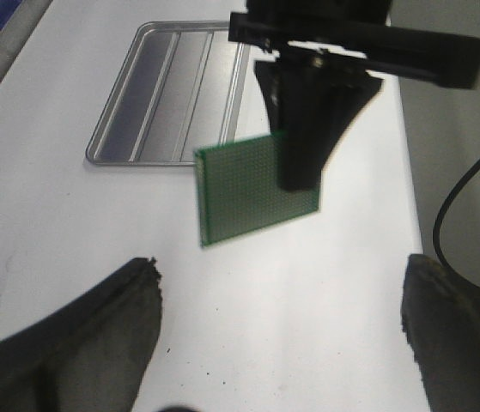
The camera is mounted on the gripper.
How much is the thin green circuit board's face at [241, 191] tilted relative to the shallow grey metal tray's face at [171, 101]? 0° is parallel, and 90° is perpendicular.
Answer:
72 deg
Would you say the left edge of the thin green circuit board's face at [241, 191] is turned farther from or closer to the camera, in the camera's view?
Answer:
Closer
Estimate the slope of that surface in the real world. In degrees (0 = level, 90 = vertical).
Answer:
71 deg
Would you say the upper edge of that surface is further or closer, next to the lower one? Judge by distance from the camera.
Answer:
Closer
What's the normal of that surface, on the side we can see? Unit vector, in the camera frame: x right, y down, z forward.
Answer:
x=0.40, y=0.49, z=-0.77
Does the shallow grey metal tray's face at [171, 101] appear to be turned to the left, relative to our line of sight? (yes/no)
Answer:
Yes
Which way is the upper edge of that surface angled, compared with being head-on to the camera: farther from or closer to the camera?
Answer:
Farther
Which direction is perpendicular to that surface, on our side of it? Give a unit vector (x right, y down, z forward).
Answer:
x=-0.15, y=-0.53, z=-0.83
